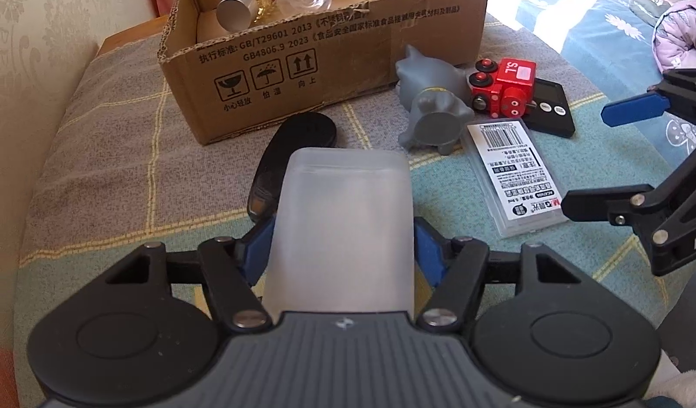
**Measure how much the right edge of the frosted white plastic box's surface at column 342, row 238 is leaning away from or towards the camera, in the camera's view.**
2 degrees away

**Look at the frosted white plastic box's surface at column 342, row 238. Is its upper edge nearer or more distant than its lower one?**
More distant

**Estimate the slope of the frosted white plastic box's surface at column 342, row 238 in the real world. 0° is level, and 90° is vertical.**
7 degrees

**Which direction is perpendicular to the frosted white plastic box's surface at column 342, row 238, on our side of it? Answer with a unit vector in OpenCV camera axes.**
(0.05, -0.44, -0.90)

